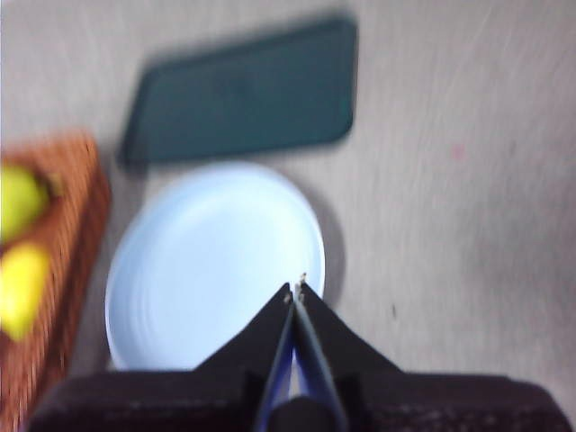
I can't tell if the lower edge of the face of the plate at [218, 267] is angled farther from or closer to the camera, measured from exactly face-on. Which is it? closer to the camera
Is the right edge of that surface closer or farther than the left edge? closer
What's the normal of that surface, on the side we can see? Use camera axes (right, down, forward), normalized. [-0.37, -0.38, -0.85]
